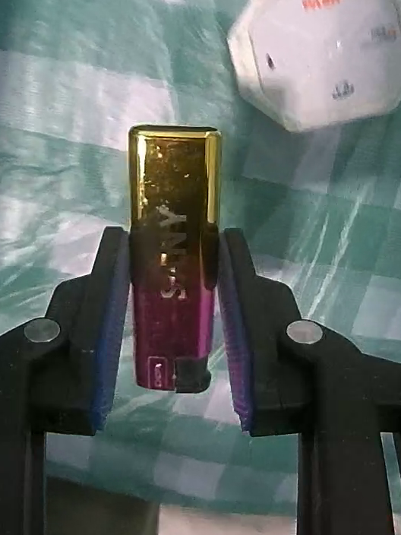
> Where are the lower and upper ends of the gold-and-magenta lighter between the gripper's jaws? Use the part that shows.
(x=173, y=393) and (x=175, y=125)
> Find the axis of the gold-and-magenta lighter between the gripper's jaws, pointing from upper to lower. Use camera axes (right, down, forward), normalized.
(-0.02, 0.92, 0.39)
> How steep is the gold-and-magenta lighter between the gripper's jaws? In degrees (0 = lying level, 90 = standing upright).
1°
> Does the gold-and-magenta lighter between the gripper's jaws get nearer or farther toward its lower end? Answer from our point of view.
farther
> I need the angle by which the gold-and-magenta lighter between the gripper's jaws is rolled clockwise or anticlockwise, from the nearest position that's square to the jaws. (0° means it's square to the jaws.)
0°
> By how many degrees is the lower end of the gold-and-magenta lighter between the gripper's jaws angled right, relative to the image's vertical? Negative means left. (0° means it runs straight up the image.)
0
